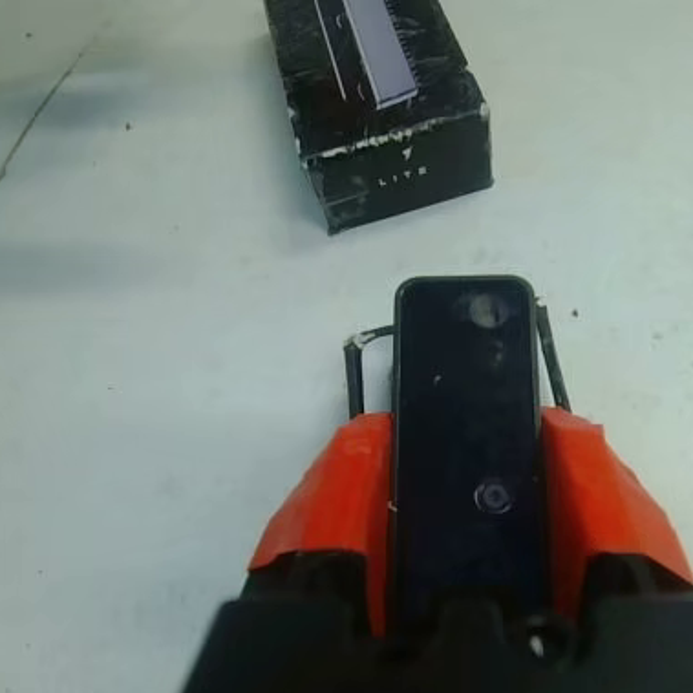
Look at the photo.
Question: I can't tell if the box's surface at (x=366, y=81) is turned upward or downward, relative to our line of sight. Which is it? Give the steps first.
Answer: Normal (right, down, forward): (-0.30, -0.47, -0.83)
Result: Up

